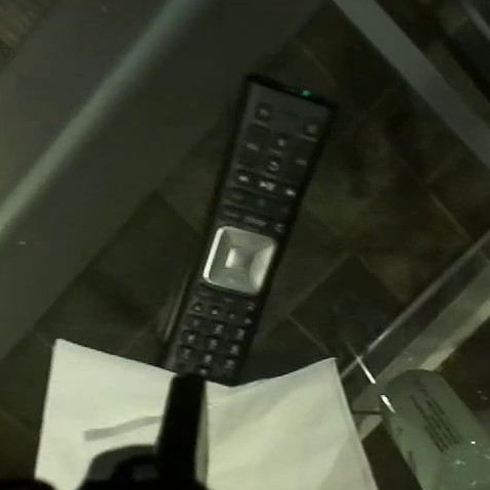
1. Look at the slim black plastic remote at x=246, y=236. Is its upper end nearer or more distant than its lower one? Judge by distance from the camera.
Nearer
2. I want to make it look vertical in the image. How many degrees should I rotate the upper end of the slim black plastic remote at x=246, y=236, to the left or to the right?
Turn it 19 degrees left
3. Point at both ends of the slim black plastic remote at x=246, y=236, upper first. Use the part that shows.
x=297, y=88 and x=197, y=378
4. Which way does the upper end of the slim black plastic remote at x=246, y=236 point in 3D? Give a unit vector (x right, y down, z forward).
x=0.31, y=-0.92, z=-0.25
